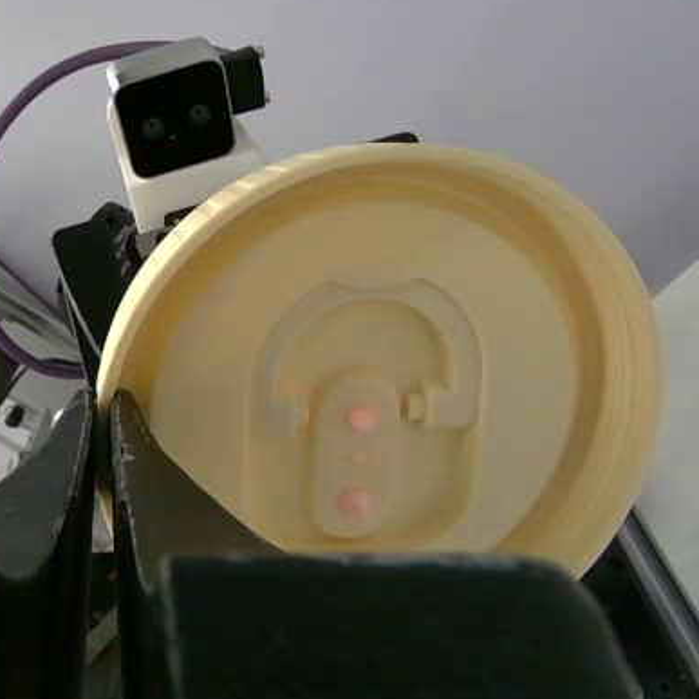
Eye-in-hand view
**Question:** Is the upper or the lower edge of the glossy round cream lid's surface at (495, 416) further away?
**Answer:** The lower edge.

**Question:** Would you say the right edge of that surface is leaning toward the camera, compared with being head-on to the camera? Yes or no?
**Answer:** No.

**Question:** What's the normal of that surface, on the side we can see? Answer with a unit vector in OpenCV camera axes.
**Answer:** (0.29, 0.31, -0.91)

